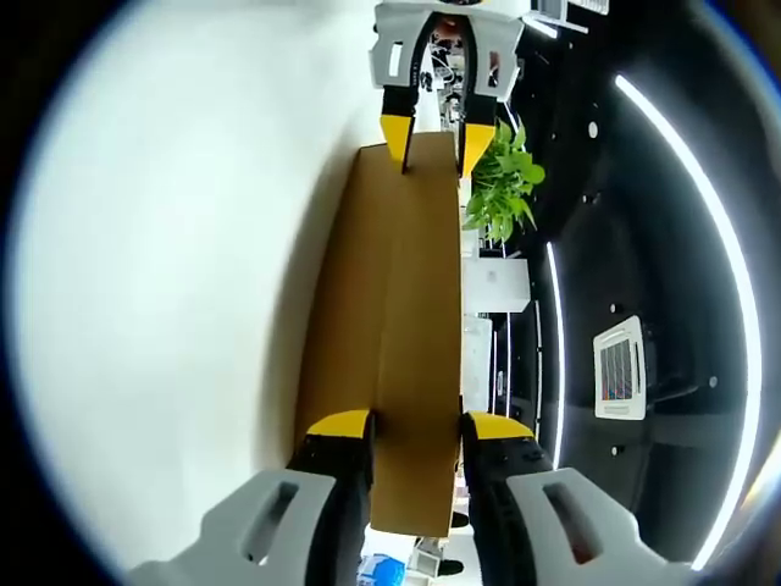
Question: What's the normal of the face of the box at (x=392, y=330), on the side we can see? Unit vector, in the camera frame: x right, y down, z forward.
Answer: x=-0.28, y=-0.41, z=-0.87

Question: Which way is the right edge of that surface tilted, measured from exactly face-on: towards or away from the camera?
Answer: towards the camera

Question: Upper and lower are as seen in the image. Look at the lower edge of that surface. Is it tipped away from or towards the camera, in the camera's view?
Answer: towards the camera

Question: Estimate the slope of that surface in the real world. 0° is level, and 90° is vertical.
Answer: 88 degrees

